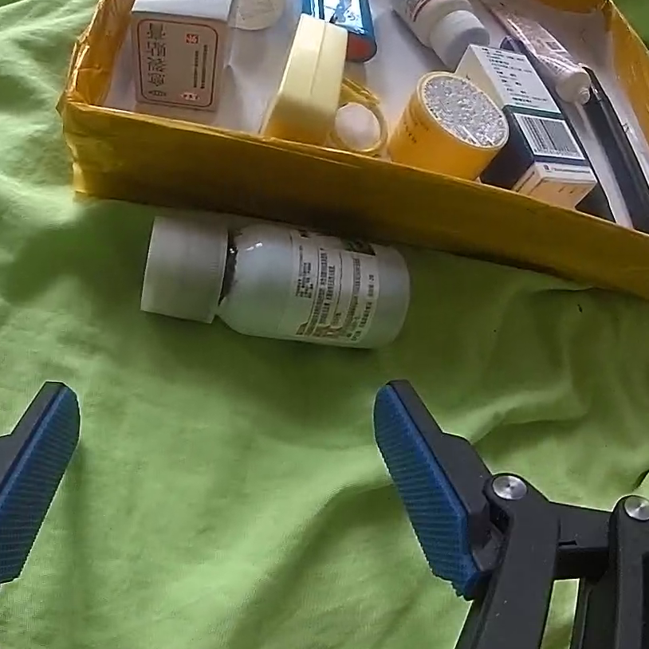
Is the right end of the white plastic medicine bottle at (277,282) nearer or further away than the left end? further away
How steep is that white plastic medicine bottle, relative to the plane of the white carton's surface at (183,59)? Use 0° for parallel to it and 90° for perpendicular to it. 1 degree
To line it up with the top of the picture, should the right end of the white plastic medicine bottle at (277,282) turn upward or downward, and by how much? turn it up by 10 degrees
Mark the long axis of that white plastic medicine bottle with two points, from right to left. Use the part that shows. (408,304) and (146,259)
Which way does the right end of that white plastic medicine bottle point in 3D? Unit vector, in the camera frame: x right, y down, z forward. (0.95, 0.15, 0.27)
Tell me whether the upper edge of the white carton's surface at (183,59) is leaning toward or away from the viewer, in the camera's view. toward
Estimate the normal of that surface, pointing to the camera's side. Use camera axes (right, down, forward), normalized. (-0.02, 0.93, -0.37)
